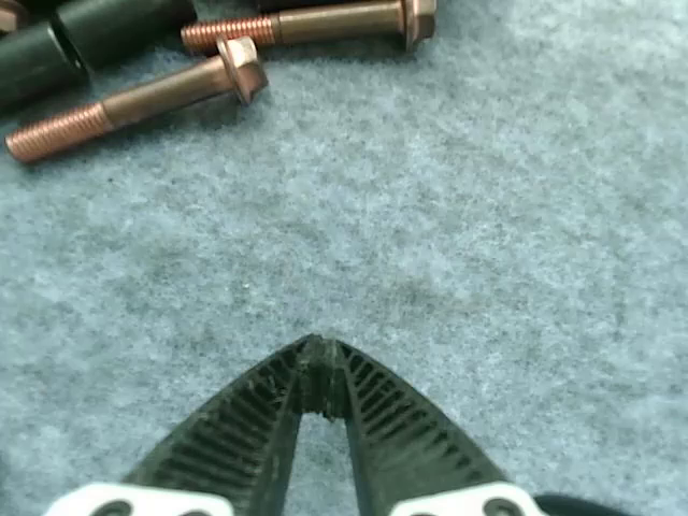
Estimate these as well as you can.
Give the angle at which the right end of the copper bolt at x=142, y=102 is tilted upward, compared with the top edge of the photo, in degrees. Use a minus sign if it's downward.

21

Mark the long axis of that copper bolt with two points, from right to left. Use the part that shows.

x=260, y=59 and x=10, y=153

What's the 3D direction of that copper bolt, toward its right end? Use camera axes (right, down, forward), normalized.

[0.94, -0.35, -0.02]

